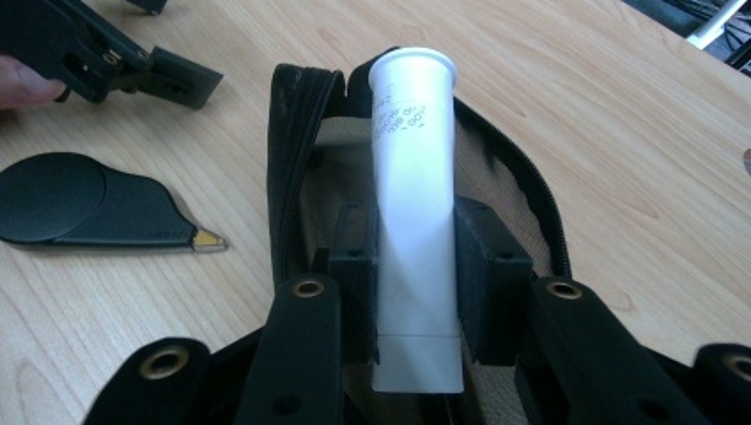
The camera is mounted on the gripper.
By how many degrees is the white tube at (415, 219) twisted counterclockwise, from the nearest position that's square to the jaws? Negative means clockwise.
0
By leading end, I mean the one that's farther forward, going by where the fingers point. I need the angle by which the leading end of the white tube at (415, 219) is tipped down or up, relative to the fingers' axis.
Up by 56 degrees.
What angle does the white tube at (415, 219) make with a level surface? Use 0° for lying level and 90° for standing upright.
13 degrees.
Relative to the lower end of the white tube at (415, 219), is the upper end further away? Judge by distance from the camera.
Yes.
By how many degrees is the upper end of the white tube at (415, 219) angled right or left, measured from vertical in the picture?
Left by 1 degree.
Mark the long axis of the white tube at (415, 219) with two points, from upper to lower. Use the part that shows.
(411, 48) and (420, 393)
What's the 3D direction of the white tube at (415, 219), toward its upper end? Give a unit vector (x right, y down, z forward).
(0.00, -0.96, 0.29)
